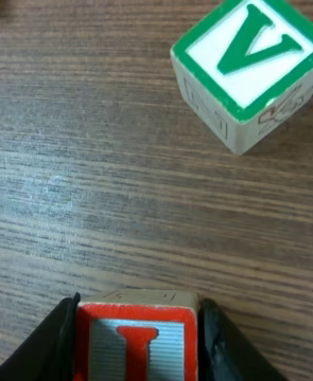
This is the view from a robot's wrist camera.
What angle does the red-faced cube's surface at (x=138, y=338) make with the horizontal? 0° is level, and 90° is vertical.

9°

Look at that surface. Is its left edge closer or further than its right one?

further

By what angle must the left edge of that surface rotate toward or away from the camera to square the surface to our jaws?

turn it 8° toward the camera

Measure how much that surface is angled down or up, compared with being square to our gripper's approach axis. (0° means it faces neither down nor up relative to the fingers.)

28° up

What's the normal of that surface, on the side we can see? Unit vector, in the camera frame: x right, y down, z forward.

(-0.09, -0.06, -0.99)

